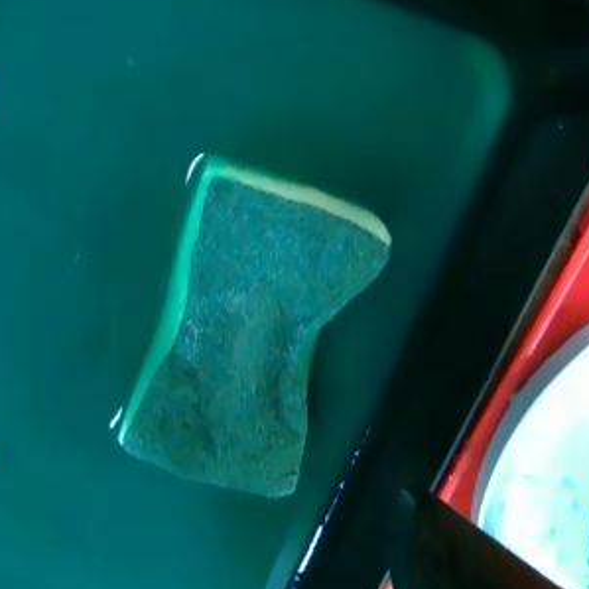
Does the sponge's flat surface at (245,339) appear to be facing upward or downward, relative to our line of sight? down
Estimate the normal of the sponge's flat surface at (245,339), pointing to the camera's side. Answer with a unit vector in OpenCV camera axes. x=0.16, y=0.31, z=-0.94
